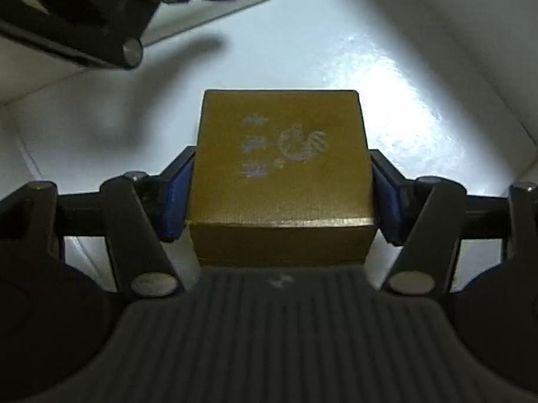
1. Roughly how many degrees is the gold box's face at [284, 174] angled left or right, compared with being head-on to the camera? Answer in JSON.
{"direction": "right", "degrees": 1}
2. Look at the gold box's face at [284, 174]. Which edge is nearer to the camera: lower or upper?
the lower edge
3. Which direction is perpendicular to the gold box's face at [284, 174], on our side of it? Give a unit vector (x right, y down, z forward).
(-0.01, -0.37, -0.93)
